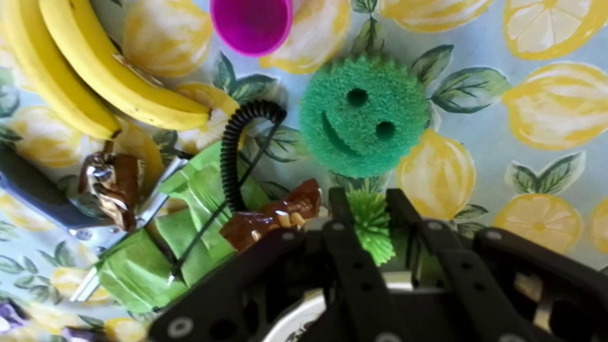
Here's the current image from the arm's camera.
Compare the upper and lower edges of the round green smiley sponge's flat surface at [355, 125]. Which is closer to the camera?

the upper edge

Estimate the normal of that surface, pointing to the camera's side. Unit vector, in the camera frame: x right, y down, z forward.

(-0.17, 0.48, -0.86)

